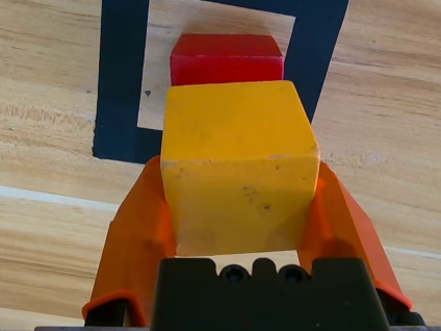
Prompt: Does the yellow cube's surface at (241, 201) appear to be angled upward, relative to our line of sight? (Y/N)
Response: N

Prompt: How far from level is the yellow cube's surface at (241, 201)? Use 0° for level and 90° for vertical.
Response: 10°

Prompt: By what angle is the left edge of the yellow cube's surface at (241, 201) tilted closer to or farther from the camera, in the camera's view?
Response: closer by 6°

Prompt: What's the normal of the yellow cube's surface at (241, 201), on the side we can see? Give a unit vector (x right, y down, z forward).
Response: (0.04, 0.62, -0.79)

